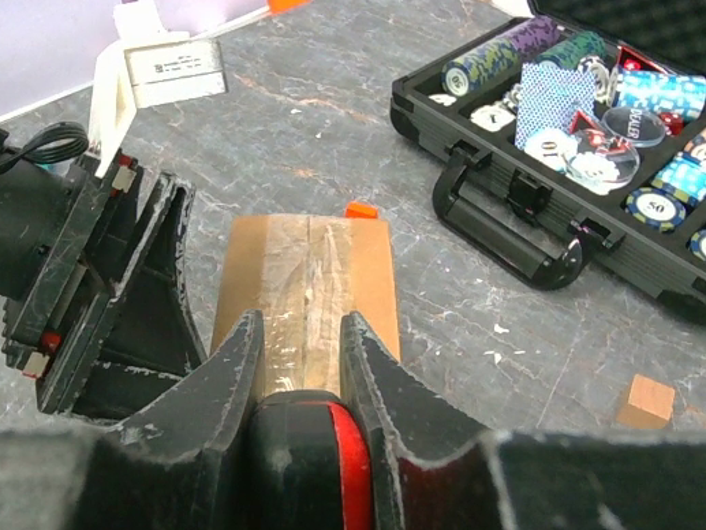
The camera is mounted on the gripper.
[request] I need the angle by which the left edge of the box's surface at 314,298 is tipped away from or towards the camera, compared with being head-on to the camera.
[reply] 1° towards the camera
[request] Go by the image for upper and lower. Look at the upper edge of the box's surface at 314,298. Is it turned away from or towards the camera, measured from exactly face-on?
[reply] away from the camera
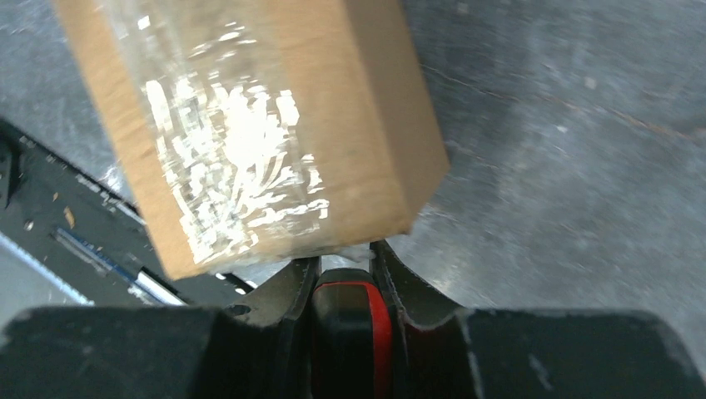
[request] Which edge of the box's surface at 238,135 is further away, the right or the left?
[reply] the left edge
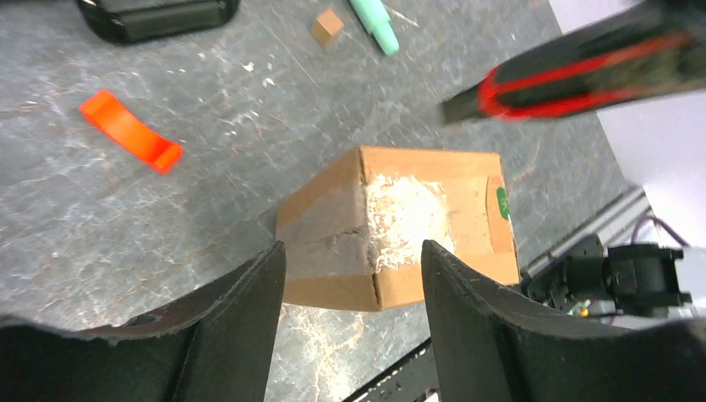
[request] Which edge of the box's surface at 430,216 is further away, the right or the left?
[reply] the right edge
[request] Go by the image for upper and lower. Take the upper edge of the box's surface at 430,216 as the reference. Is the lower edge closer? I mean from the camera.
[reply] yep
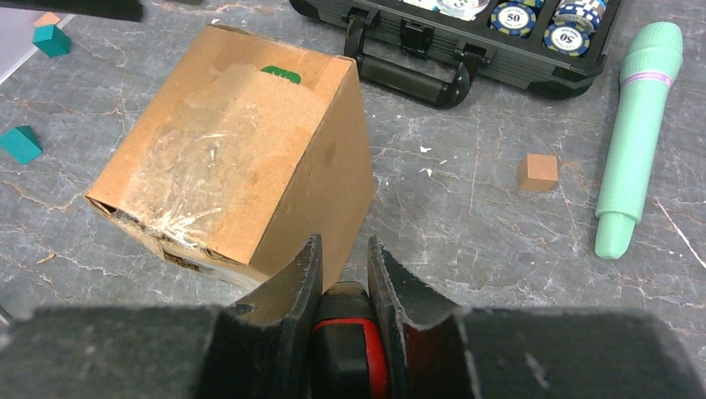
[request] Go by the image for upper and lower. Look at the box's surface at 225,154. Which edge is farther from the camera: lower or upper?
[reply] the upper edge
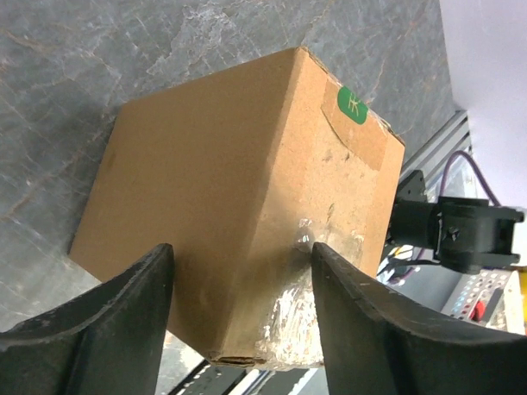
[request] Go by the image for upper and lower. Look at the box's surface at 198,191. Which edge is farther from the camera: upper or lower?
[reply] the upper edge
